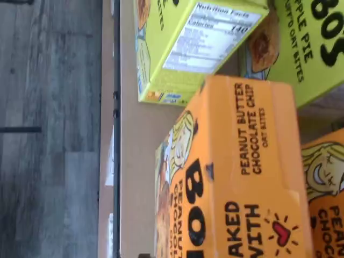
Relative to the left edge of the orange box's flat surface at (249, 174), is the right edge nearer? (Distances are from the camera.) no
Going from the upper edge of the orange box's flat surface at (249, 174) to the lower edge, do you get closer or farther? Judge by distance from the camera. closer
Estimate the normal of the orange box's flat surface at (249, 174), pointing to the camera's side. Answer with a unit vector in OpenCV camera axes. x=0.19, y=-0.32, z=-0.93
